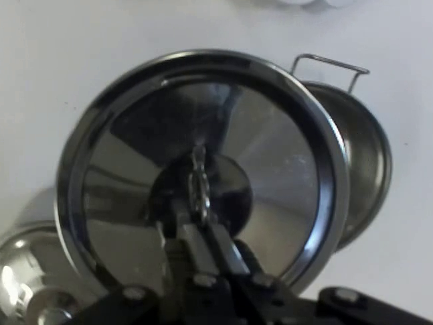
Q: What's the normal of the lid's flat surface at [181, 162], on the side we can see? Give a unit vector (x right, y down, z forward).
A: x=0.14, y=0.18, z=-0.97
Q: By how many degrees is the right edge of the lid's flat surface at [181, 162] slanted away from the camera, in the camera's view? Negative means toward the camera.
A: 4
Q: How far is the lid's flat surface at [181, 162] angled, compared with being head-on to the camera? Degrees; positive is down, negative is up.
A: 11
